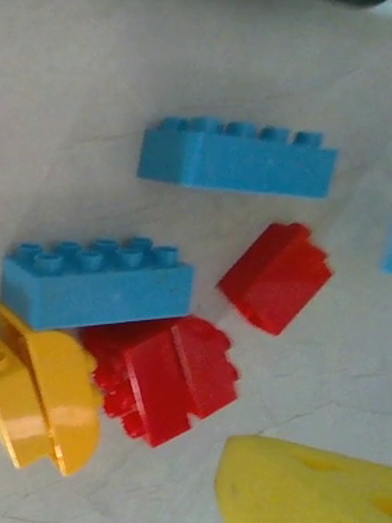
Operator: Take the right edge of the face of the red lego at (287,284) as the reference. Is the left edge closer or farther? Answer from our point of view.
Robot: Closer.
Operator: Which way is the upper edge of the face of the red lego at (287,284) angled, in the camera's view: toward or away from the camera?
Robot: Toward.
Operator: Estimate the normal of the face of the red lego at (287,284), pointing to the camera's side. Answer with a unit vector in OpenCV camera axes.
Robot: (0.61, 0.24, -0.75)
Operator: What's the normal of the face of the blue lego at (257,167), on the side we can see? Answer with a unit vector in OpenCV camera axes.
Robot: (0.63, 0.25, -0.74)
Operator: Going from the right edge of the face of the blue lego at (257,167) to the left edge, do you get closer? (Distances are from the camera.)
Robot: Yes.
